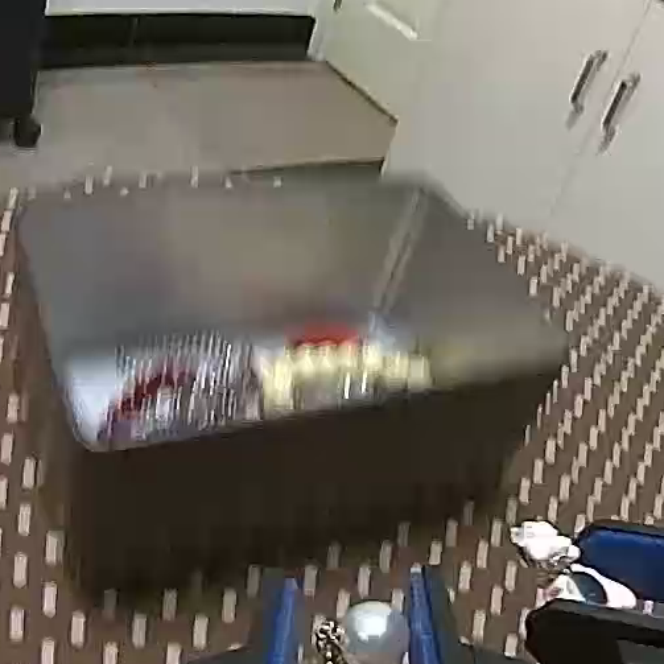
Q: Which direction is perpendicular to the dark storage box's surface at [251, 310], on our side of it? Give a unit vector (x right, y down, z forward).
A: [0.24, -0.76, -0.60]
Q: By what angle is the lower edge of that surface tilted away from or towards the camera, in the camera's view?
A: Towards by 53°.
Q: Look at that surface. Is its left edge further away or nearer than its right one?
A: Nearer.
